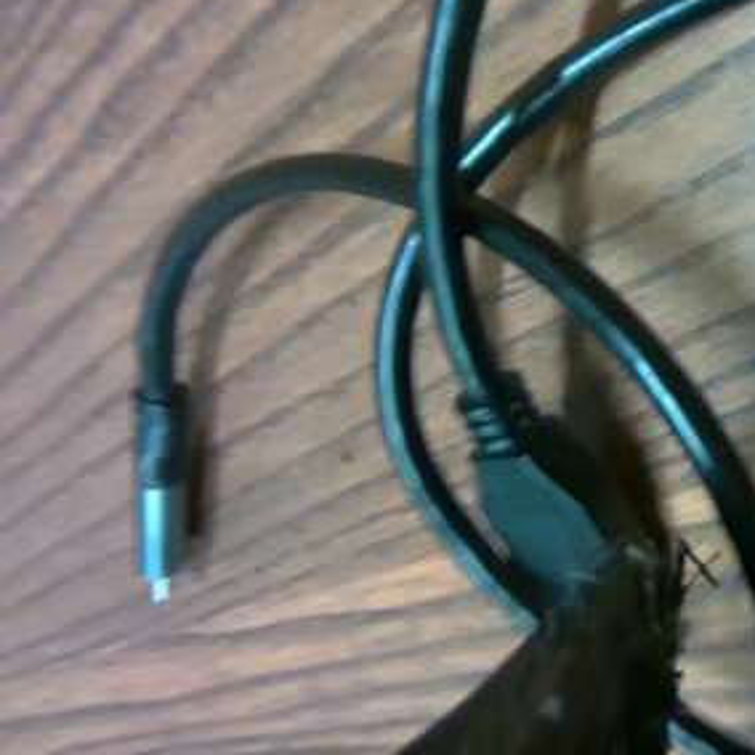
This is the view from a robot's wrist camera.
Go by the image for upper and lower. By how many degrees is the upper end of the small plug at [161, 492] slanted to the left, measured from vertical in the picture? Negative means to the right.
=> 1
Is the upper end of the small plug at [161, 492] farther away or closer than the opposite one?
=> closer
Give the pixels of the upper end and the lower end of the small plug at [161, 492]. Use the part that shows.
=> [160, 388] and [162, 600]
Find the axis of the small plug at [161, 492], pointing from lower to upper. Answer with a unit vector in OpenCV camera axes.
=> x=0.03, y=-0.89, z=-0.45
